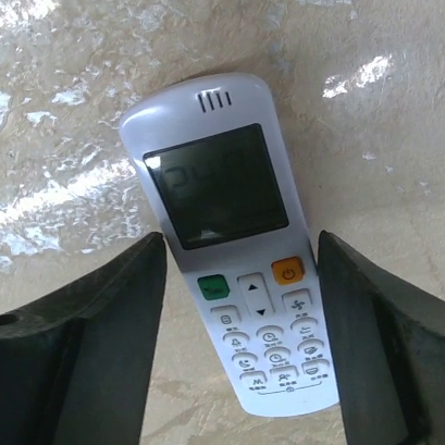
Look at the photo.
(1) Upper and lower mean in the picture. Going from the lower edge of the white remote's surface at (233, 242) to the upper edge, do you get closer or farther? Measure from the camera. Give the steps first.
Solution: Normal (right, down, forward): x=-0.06, y=0.52, z=-0.85
Result: closer
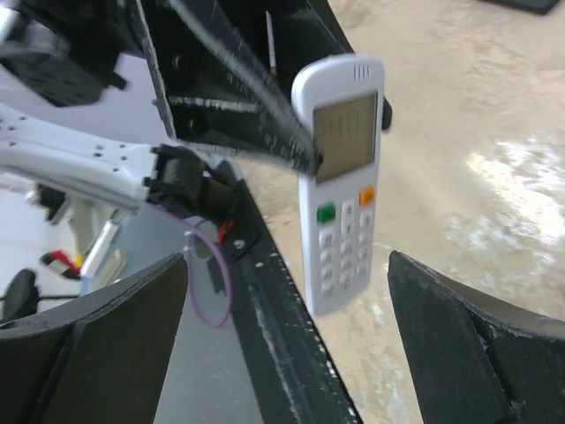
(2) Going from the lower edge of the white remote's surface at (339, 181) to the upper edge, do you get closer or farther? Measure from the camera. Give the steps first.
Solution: Normal (right, down, forward): x=0.47, y=0.44, z=-0.77
Result: closer
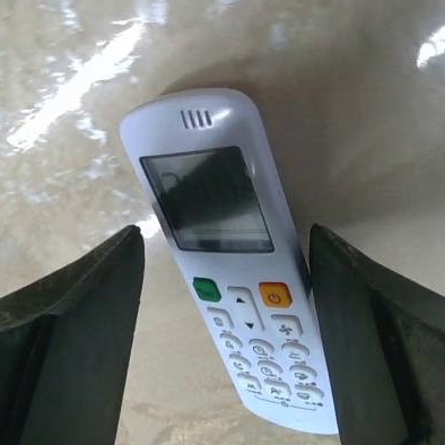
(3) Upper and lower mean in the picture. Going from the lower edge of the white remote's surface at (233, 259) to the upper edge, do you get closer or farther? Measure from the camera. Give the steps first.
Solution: Normal (right, down, forward): x=-0.35, y=0.57, z=-0.75
Result: closer
